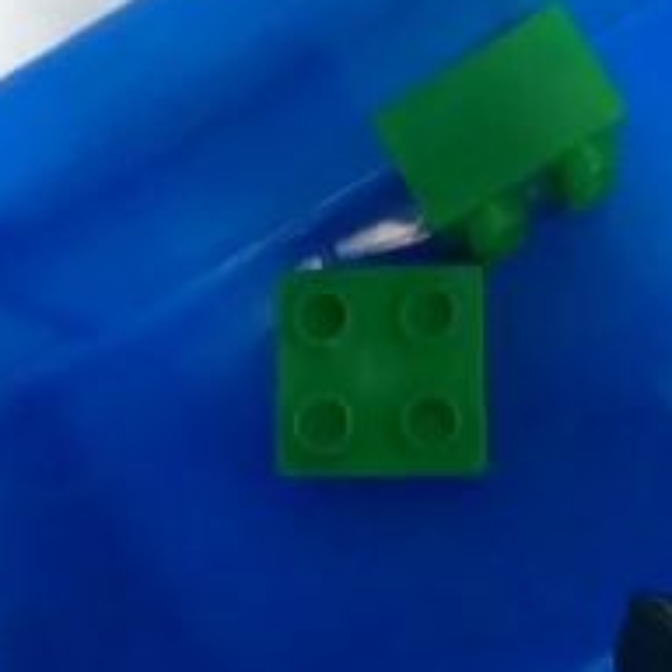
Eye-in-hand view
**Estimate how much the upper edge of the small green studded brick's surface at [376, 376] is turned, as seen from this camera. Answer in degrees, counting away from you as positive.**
2

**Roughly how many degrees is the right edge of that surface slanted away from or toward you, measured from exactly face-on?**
8° toward me.

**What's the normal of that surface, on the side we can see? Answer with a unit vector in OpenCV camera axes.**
x=-0.16, y=-0.07, z=-0.98

